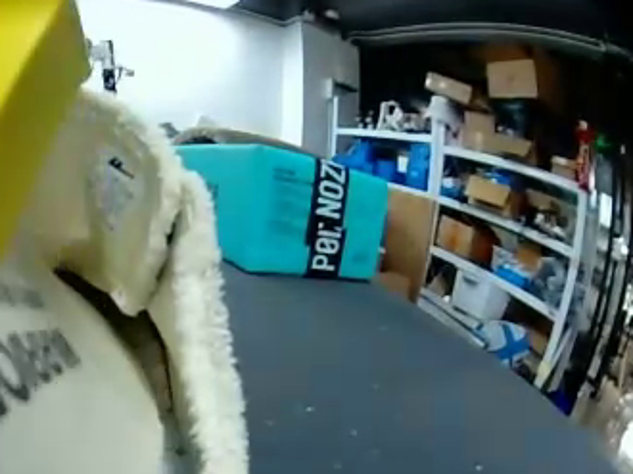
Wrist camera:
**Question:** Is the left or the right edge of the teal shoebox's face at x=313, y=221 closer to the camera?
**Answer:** left

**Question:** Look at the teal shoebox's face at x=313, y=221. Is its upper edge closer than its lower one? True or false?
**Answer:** true

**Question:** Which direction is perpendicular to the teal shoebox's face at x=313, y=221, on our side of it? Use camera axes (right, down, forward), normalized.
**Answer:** [0.63, 0.22, -0.74]

